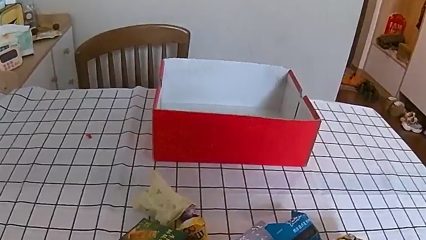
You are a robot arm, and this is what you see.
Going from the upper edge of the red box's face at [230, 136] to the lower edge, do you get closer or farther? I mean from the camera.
Farther.
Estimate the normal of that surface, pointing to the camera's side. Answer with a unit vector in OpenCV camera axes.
(0.04, 0.62, -0.79)
